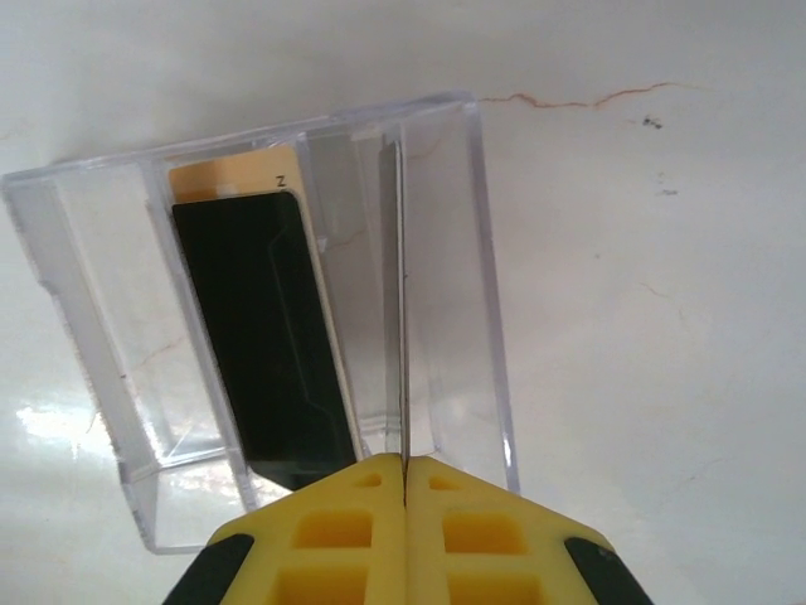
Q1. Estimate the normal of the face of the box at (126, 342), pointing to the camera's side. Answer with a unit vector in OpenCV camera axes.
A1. [0.09, 0.30, -0.95]

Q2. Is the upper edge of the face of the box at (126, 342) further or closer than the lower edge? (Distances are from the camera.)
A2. Closer

